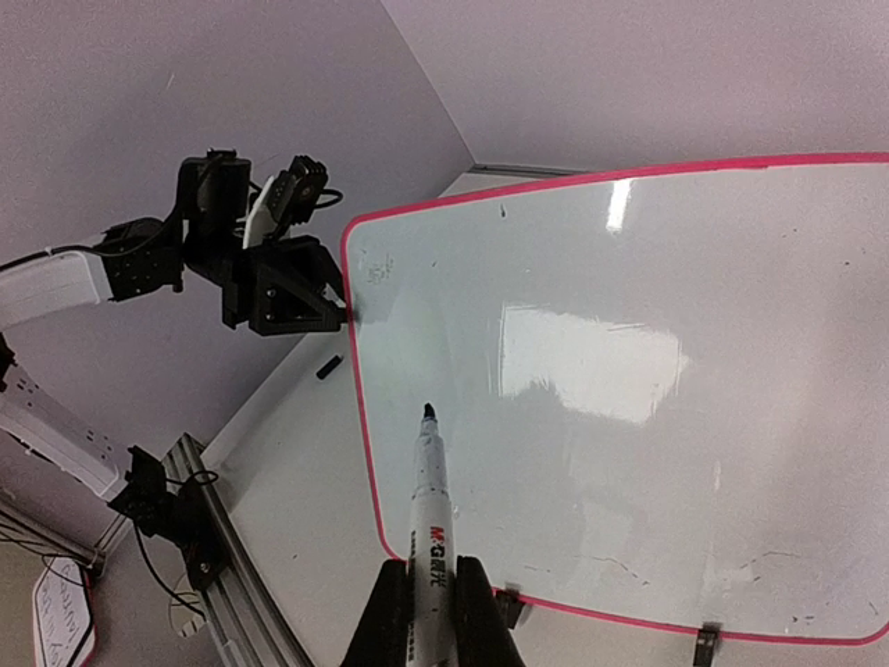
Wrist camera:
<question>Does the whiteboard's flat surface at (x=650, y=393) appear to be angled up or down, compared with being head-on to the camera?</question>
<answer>Down</answer>
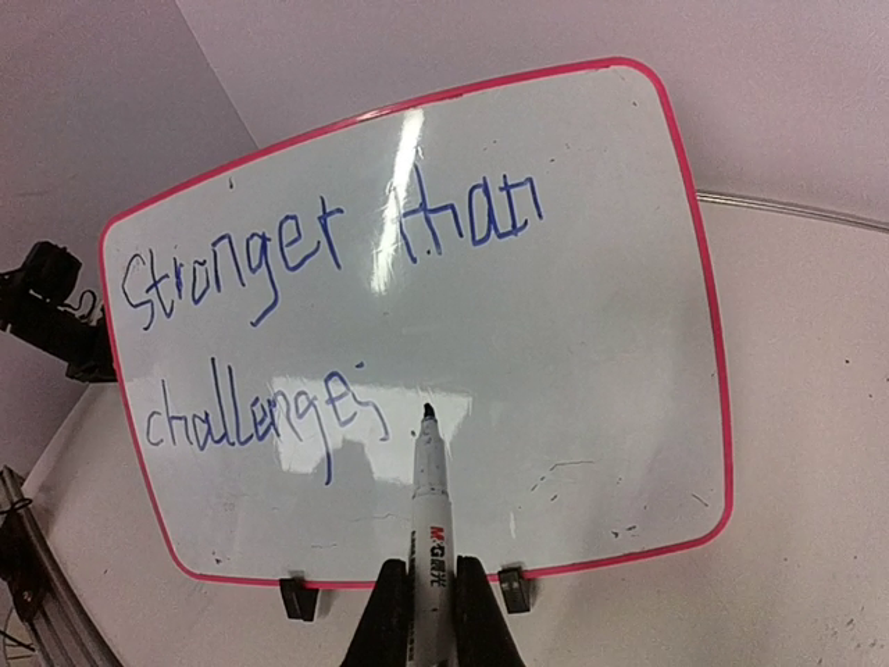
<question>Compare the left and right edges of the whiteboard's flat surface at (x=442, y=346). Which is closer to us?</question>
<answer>The right edge</answer>
